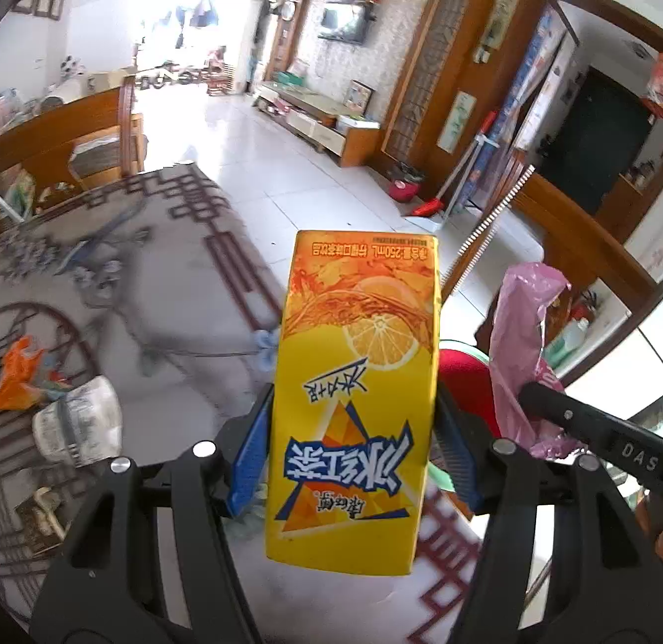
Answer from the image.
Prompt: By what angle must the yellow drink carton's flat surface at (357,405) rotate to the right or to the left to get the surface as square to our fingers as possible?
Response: Turn it right by 7 degrees.

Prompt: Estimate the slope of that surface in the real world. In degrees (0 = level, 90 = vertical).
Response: 31 degrees.

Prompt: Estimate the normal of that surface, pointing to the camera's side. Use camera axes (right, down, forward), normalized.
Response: x=-0.16, y=-0.23, z=-0.96

